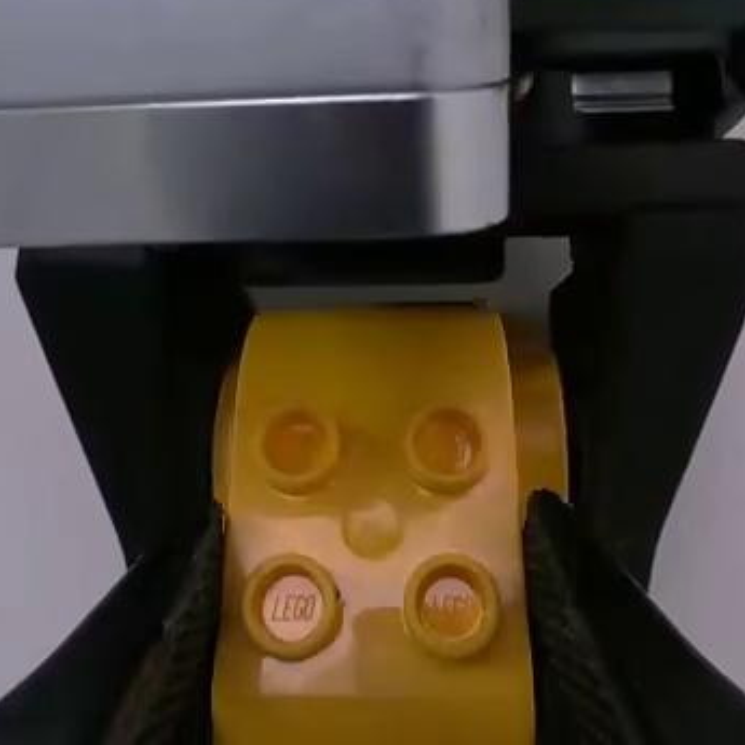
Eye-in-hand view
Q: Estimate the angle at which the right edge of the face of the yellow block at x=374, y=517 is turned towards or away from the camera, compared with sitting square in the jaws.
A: towards the camera by 4°
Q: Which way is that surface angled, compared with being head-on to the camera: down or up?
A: up
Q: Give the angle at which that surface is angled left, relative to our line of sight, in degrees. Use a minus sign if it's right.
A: 5
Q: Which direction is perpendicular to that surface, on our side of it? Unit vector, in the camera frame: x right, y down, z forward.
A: (-0.08, -0.36, -0.93)
